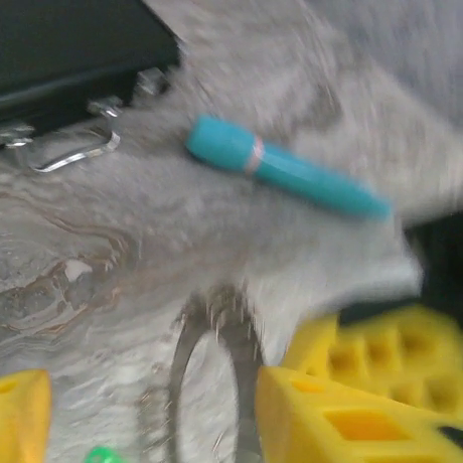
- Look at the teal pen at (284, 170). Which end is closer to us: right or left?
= left
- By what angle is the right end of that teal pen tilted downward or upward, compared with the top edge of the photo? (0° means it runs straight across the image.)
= 24 degrees down
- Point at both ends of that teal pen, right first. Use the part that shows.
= (389, 216) and (190, 129)
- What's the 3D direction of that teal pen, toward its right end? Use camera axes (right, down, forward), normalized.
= x=0.86, y=0.34, z=0.37
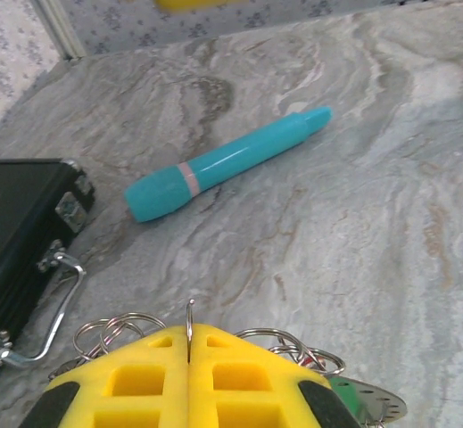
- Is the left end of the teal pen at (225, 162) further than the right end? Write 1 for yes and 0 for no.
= 0
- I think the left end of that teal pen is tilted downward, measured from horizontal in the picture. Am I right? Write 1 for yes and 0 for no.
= 1
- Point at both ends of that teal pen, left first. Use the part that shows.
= (130, 208) and (331, 111)
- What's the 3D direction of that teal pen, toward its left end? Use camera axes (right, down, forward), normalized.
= x=-0.86, y=0.44, z=-0.24
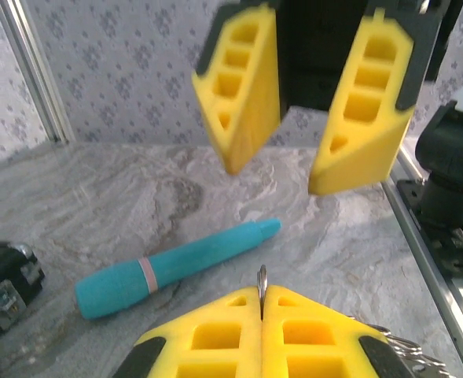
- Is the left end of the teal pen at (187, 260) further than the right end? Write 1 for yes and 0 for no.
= 0
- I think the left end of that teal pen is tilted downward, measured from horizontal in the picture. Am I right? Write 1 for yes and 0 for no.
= 1
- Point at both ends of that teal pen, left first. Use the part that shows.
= (77, 304) and (281, 224)
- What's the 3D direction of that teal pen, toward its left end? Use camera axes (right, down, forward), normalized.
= x=-0.86, y=0.25, z=-0.44
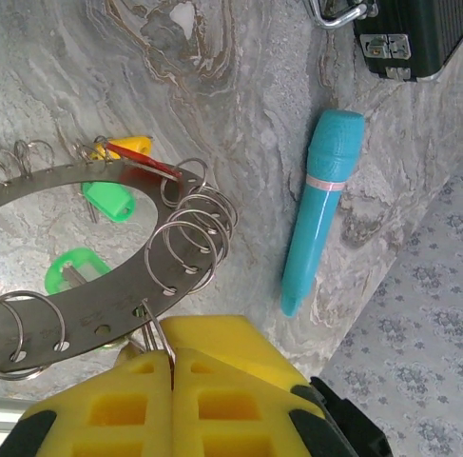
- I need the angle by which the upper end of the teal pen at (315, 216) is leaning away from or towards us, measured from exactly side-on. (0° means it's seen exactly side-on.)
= 27 degrees towards
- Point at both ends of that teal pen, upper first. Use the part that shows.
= (342, 110) and (288, 316)
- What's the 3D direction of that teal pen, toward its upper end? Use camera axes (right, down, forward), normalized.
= x=0.12, y=-0.87, z=-0.48
